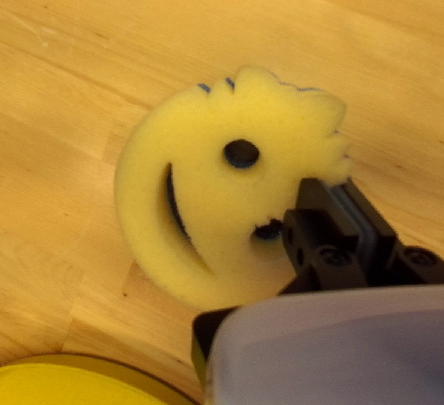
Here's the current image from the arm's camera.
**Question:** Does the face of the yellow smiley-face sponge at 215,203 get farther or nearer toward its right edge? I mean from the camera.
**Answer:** nearer

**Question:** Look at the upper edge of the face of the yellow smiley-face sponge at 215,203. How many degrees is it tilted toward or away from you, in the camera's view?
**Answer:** toward me by 20 degrees

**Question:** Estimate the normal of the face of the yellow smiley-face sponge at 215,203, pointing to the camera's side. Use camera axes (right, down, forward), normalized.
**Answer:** x=-0.14, y=0.34, z=-0.93

